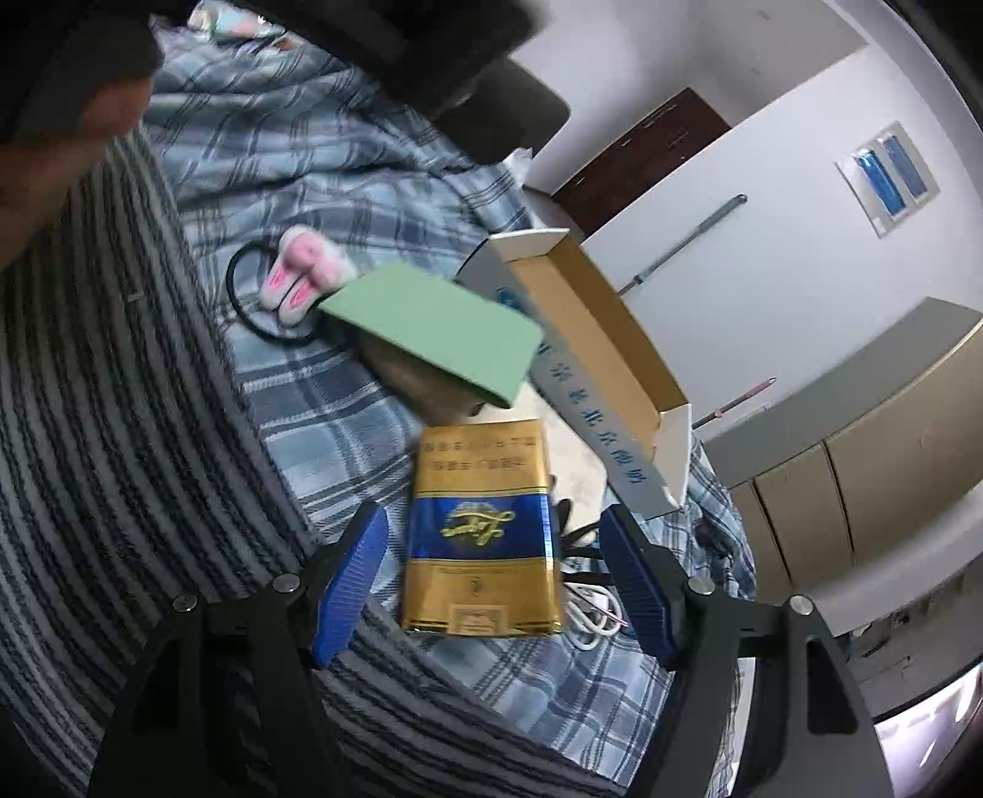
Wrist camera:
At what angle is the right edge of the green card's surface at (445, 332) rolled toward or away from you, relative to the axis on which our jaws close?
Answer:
21° away
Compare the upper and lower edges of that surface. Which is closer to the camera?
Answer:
Lower
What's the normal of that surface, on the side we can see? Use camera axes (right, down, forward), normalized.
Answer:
[0.36, -0.66, -0.66]
